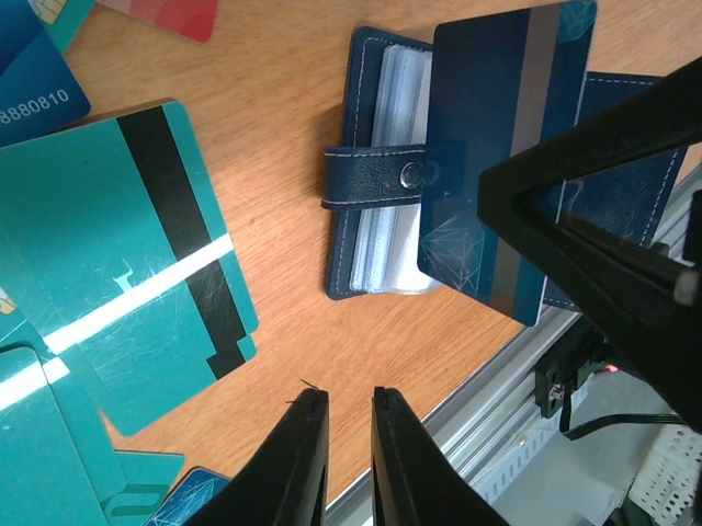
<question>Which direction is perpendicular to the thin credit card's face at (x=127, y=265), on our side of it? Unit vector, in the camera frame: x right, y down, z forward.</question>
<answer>[0.60, 0.35, -0.72]</answer>
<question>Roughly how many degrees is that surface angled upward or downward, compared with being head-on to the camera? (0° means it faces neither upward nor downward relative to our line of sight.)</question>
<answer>21 degrees downward.</answer>
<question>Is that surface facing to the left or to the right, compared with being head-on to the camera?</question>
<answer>To the right.</answer>
